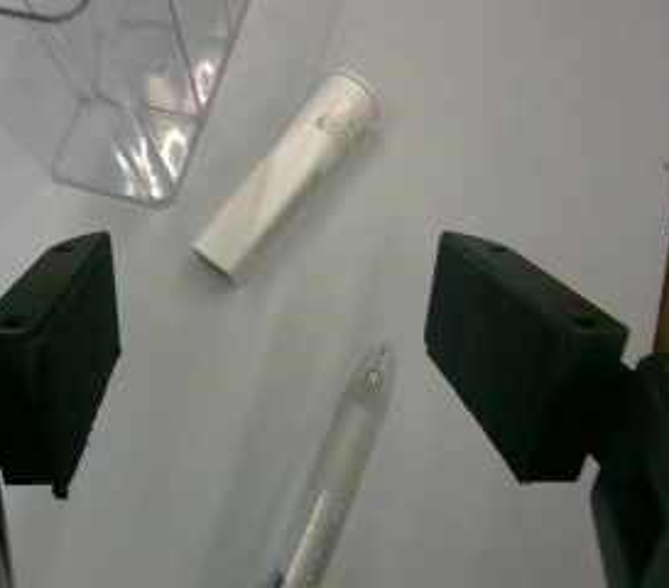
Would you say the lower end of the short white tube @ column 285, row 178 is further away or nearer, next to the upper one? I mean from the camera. nearer
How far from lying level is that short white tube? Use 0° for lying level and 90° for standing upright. 3°
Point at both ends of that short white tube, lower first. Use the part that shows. column 209, row 263 and column 367, row 85
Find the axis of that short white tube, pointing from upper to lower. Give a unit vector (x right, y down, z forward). x=-0.63, y=0.75, z=-0.19
